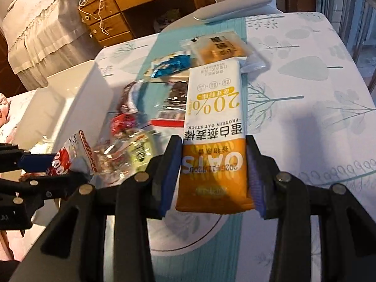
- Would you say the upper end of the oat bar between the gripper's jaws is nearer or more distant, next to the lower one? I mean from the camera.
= More distant
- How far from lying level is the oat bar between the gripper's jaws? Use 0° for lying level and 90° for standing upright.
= 4°
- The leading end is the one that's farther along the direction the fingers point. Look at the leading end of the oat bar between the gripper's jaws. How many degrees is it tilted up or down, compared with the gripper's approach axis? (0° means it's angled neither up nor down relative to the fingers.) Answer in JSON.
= {"direction": "up", "degrees": 39}
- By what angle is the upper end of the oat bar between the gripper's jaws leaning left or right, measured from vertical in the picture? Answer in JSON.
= {"direction": "right", "degrees": 1}
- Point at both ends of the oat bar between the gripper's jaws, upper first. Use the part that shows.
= (x=214, y=56) and (x=210, y=214)
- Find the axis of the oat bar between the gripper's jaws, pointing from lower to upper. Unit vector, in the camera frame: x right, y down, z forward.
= x=0.08, y=-0.93, z=0.36
